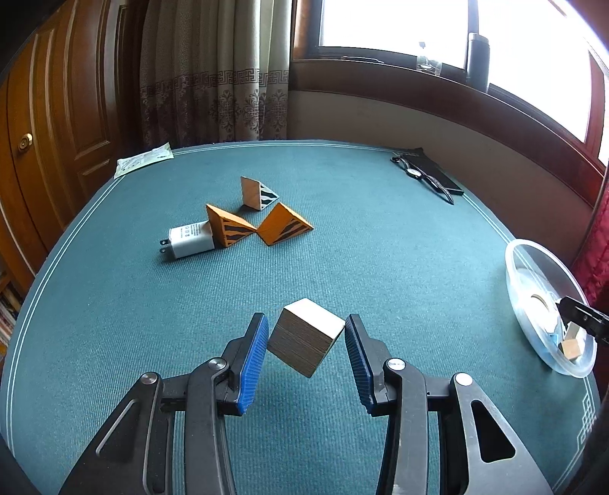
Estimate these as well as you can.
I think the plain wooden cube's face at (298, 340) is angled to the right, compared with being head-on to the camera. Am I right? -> no
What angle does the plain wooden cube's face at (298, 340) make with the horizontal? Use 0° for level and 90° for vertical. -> 63°
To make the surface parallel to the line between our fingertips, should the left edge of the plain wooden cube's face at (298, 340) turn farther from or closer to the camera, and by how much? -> turn it 28° closer to the camera
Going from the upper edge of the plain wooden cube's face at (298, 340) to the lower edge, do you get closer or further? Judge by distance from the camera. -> further
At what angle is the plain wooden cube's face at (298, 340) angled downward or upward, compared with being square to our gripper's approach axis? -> 3° up
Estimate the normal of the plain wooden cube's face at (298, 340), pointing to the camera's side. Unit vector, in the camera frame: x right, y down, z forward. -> [-0.45, 0.14, -0.88]
